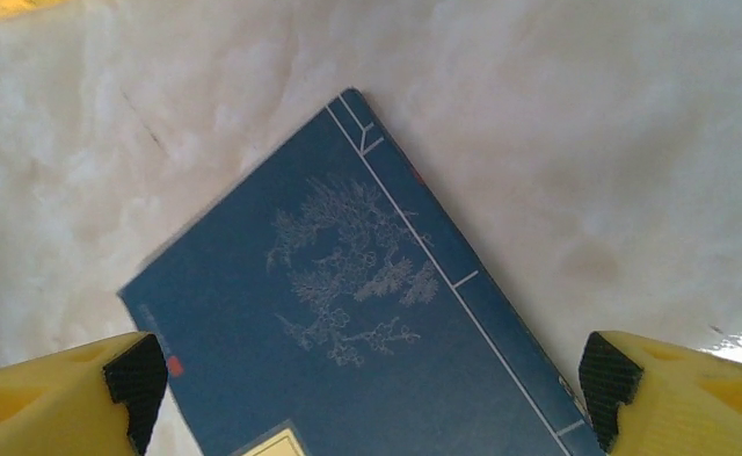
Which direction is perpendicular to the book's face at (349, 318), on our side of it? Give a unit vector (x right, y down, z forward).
(-0.34, 0.13, -0.93)
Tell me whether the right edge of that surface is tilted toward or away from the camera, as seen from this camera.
Toward the camera.
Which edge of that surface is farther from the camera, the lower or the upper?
The lower edge.
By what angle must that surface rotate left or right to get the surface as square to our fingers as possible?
Turn it right by 22°.
